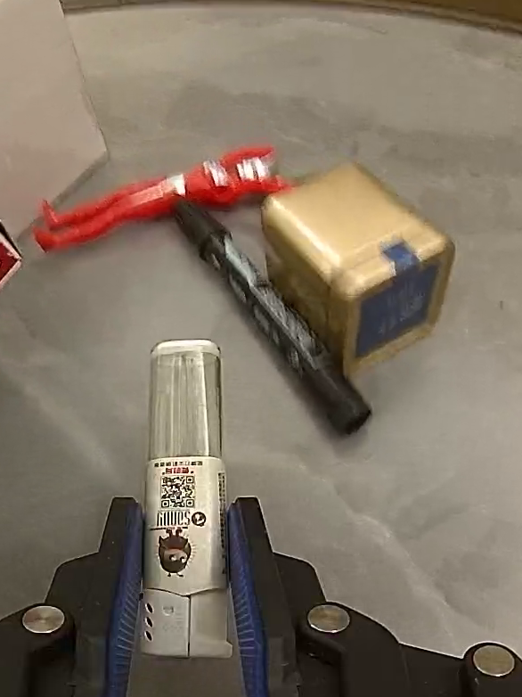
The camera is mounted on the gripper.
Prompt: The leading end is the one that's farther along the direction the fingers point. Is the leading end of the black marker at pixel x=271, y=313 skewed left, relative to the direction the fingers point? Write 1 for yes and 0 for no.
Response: 1

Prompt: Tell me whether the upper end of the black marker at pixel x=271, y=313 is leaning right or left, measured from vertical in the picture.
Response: left

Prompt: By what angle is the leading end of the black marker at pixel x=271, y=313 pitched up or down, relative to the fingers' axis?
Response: up by 36 degrees

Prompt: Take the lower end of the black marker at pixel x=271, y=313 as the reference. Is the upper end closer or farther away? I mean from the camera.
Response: farther away

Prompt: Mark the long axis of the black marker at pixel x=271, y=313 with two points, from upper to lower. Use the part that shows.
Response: x=180, y=200 and x=358, y=428

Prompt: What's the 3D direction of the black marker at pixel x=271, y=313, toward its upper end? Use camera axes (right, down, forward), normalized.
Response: x=-0.49, y=-0.69, z=0.54

